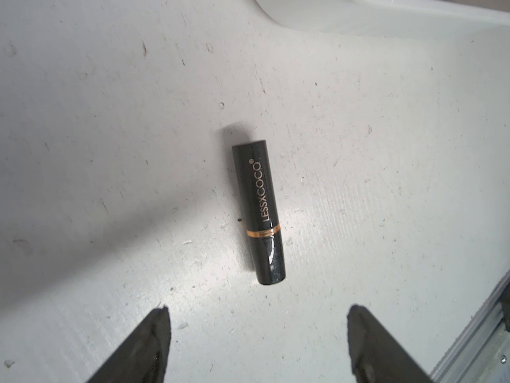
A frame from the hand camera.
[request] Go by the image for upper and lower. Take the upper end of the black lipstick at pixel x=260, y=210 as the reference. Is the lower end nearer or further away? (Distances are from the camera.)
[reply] Further away
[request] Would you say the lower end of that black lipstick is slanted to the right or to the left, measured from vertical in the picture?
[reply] Right
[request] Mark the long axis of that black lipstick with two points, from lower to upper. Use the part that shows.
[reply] x=272, y=284 and x=249, y=142
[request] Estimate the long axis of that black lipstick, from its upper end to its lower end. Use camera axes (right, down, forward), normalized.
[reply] [0.15, 0.96, 0.22]
